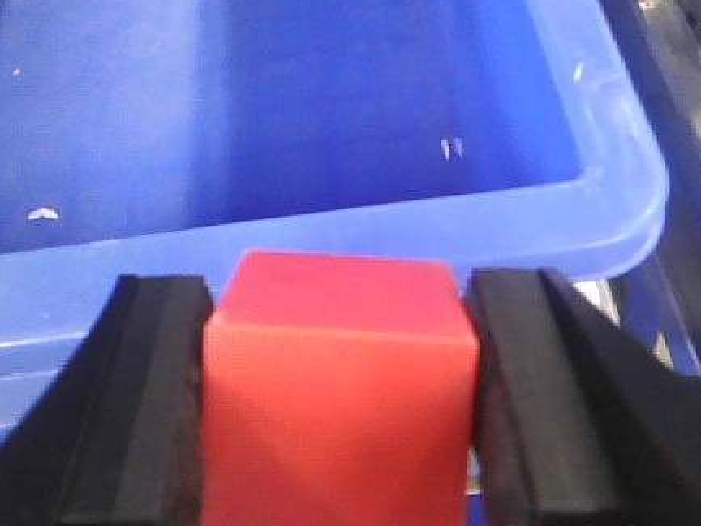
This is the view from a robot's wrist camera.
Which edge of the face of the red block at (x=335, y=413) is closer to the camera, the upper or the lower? Upper.
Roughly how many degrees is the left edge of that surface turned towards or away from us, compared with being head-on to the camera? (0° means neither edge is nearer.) 0 degrees.
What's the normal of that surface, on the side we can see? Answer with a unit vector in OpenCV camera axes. [0.02, 0.42, -0.91]
